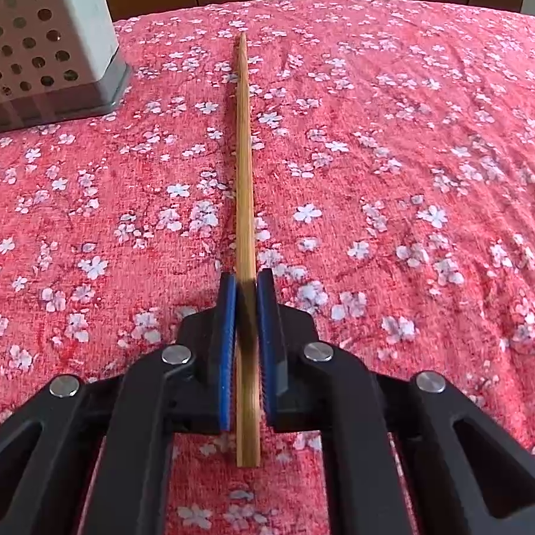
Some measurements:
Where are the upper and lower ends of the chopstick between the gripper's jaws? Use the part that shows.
column 242, row 33 and column 250, row 467
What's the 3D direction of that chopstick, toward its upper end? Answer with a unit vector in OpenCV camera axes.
[-0.05, -0.87, 0.49]
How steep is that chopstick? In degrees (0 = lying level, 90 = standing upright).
1°
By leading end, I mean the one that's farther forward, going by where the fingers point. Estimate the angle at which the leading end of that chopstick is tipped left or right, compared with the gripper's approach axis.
left by 1°
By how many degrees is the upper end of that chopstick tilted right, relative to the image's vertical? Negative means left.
-1
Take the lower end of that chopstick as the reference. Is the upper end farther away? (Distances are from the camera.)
yep
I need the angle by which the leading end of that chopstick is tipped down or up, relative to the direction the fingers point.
up by 34°
